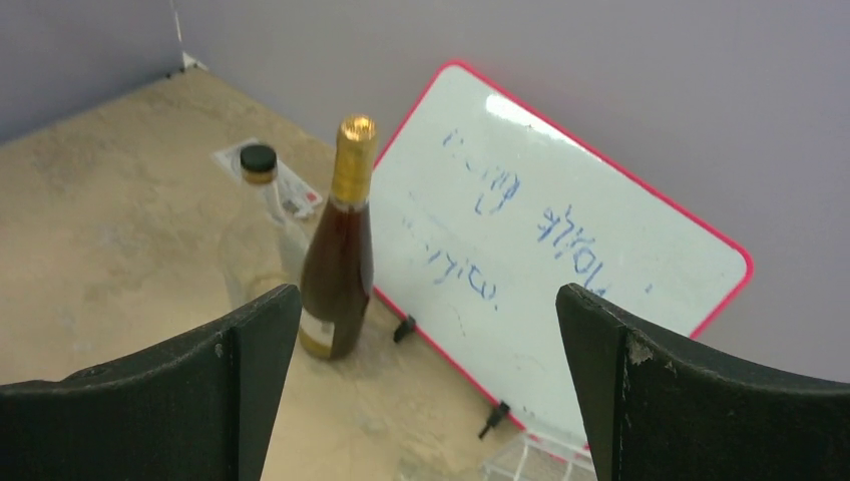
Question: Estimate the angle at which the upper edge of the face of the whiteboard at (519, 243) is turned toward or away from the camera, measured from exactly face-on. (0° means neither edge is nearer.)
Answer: 2° away from the camera

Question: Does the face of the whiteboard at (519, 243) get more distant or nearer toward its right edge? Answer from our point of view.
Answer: nearer

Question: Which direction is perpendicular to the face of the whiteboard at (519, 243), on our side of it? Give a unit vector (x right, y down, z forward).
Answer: x=-0.40, y=-0.04, z=-0.92

